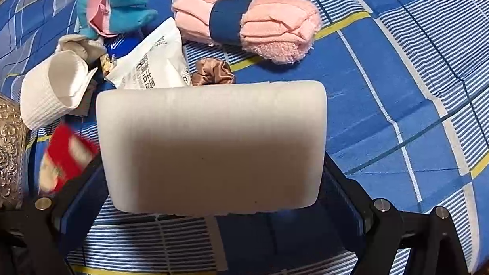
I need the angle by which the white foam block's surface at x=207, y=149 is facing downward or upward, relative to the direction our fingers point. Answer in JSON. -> {"direction": "up", "degrees": 12}
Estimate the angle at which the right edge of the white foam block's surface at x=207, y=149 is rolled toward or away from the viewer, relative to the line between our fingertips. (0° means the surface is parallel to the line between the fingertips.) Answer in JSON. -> {"direction": "toward", "degrees": 4}
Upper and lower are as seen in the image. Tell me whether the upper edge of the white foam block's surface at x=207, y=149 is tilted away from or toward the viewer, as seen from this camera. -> toward
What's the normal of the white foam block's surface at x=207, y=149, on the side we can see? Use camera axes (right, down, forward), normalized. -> [0.07, 0.27, -0.96]
